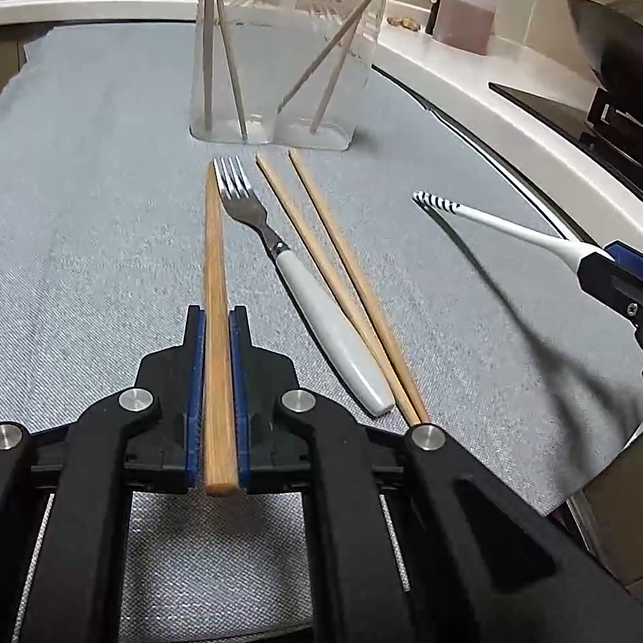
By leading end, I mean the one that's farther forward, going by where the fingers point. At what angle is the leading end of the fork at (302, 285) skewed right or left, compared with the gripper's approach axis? left by 18 degrees
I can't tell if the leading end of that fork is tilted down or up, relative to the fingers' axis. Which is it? up
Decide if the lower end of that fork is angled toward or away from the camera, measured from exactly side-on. toward
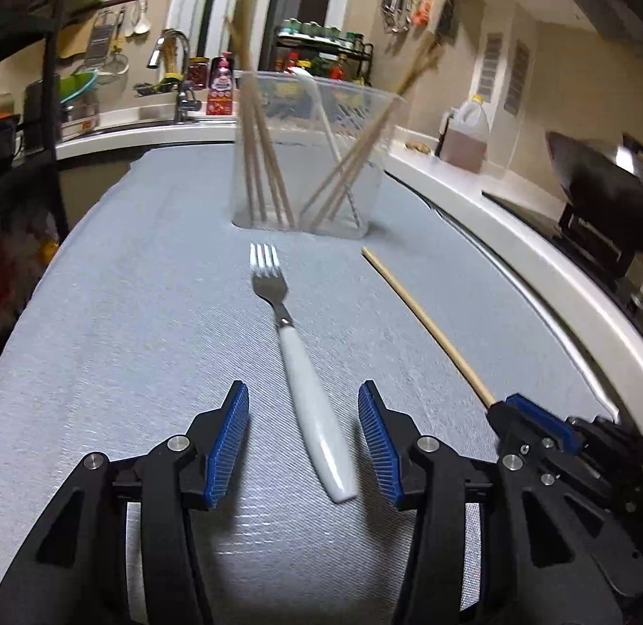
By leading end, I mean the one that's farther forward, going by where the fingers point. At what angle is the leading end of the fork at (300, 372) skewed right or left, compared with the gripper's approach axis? left by 16 degrees
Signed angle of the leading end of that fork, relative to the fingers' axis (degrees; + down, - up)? -25
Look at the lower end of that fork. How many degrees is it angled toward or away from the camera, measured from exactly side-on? toward by 47 degrees
